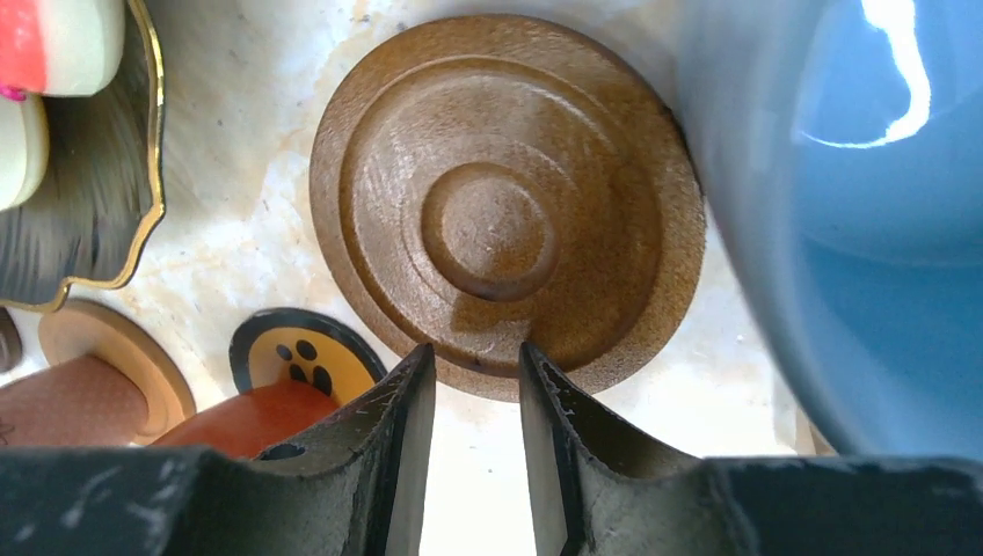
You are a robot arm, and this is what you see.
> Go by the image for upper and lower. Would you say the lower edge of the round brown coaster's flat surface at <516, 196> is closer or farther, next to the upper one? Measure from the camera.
farther
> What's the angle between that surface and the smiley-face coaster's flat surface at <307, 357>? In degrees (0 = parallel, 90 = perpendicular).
2°
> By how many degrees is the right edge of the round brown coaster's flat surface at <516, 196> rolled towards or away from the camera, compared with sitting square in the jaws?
21° towards
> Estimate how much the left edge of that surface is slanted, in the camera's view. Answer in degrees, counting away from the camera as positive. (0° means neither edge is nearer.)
19
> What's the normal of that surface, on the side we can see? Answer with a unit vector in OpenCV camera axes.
[-0.35, 0.44, -0.83]
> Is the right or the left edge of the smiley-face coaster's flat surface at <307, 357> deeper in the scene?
left
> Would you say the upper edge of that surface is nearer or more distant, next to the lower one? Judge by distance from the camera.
nearer
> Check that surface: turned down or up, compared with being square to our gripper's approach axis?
up
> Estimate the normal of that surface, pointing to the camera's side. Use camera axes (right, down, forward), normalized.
[-0.33, 0.45, -0.83]
